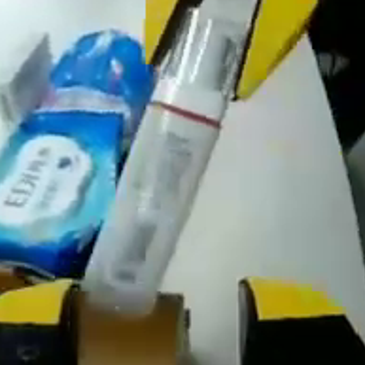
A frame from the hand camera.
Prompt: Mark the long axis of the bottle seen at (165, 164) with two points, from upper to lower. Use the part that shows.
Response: (219, 17) and (109, 309)

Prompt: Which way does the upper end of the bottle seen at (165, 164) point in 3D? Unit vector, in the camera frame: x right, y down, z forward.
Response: (0.35, -0.94, -0.03)

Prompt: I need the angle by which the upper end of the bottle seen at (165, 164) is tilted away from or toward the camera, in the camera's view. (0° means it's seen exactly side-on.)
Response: 1° toward

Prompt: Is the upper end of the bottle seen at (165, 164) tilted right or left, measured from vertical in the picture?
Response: Right

